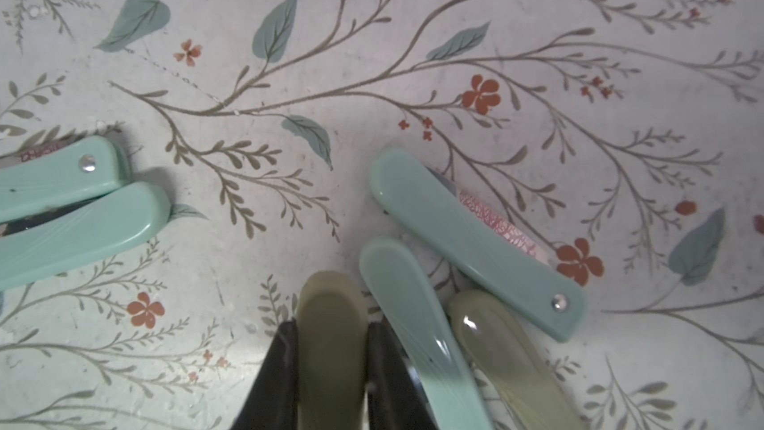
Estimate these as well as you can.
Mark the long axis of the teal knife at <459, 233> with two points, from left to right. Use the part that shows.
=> <373, 162> and <576, 329>
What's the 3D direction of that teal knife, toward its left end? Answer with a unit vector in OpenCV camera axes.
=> x=-0.78, y=-0.60, z=-0.21
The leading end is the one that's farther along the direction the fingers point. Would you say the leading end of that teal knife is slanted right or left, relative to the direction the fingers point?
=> Left
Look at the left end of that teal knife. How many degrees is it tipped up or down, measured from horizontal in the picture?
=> 40° up
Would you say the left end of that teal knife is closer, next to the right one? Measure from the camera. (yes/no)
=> Yes
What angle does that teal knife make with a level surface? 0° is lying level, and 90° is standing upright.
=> 2°
